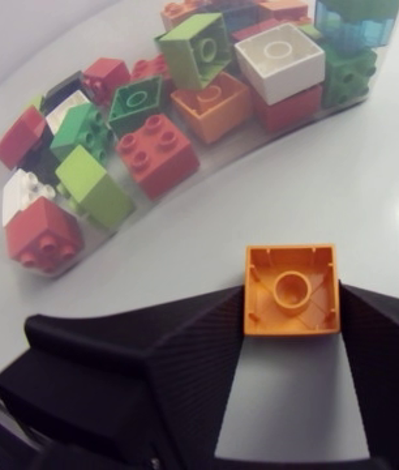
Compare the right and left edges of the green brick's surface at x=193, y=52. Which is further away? right
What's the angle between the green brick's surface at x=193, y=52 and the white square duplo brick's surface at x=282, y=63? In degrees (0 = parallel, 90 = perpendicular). 2°
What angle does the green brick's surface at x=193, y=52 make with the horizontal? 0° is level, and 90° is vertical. 84°
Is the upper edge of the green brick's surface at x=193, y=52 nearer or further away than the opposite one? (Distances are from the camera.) nearer
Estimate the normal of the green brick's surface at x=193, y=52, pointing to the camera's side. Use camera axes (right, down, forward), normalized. [0.45, 0.80, -0.40]
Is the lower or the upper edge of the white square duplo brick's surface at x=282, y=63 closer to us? upper
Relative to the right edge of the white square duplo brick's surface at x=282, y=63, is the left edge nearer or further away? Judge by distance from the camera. nearer
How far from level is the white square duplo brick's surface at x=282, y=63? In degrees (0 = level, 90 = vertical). 86°
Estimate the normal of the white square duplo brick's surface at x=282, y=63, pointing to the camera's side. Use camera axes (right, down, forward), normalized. [0.42, 0.80, -0.42]
